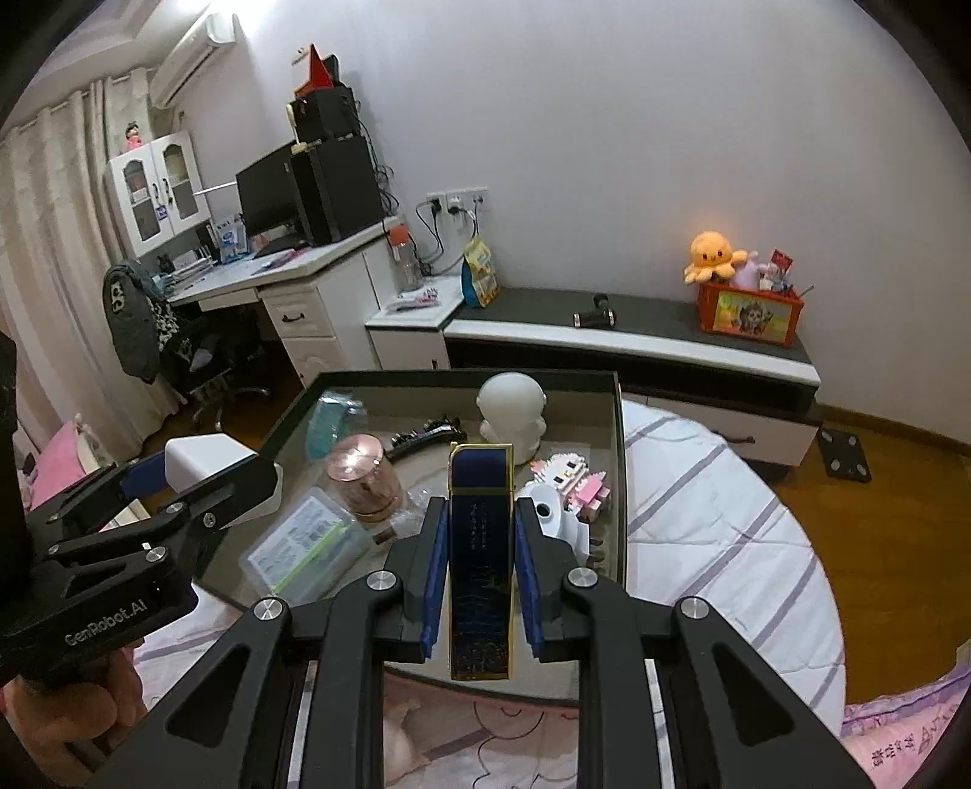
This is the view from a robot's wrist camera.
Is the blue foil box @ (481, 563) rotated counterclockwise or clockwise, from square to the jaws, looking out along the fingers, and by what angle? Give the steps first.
Ends: upper (482, 444); lower (480, 680)
Axis, lower to upper (right, down, forward): (0.01, -0.96, 0.28)
Fingers: (-0.02, -0.20, 0.98)
Result: clockwise by 1°

